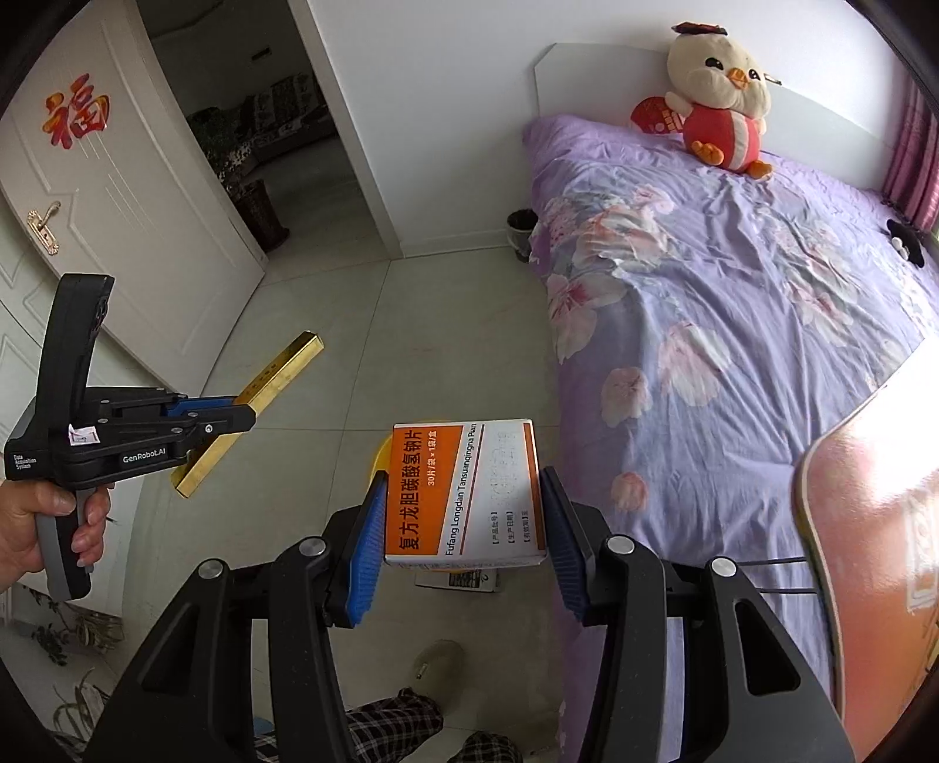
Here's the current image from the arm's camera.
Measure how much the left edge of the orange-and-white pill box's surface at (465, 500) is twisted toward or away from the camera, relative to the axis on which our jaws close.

away from the camera by 2 degrees

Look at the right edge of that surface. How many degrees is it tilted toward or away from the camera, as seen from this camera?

toward the camera by 2 degrees

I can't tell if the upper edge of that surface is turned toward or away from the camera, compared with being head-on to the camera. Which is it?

away from the camera

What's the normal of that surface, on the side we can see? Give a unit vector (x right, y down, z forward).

(-0.02, -0.62, -0.79)

